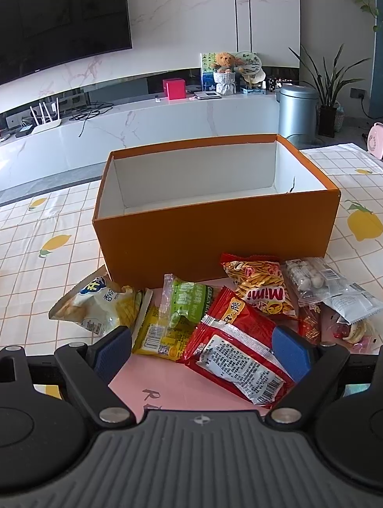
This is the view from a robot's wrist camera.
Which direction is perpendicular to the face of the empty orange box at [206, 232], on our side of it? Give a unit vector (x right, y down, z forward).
(0.13, 0.63, -0.76)
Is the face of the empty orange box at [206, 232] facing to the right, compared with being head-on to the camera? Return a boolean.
True
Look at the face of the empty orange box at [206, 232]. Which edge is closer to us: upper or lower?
The upper edge
